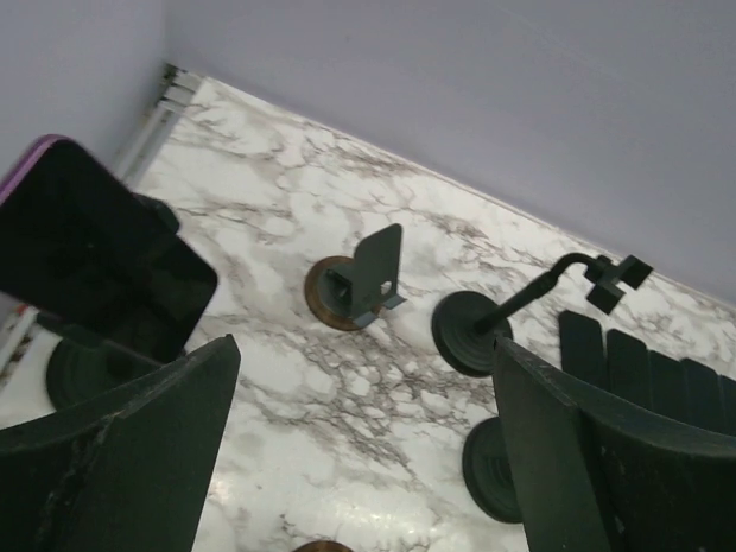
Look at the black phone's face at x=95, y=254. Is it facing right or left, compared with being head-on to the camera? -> Right.
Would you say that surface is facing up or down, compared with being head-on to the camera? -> Down.
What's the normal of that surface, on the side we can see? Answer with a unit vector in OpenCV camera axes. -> x=0.90, y=0.29, z=-0.32
